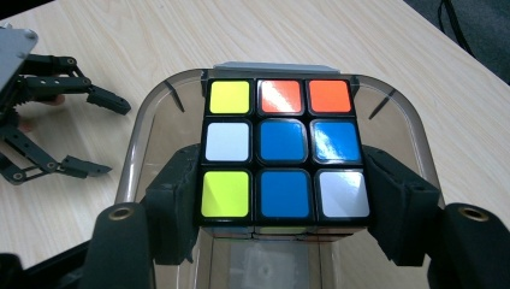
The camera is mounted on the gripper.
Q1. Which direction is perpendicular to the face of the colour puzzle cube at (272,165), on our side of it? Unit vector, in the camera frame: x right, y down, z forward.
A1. x=0.01, y=-0.38, z=-0.92

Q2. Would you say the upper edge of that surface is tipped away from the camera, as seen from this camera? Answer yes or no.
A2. Yes.

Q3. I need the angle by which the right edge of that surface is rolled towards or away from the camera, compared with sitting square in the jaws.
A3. 0 degrees.

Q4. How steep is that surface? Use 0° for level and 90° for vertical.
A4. 1 degree.

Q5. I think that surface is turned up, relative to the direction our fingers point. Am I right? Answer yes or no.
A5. Yes.

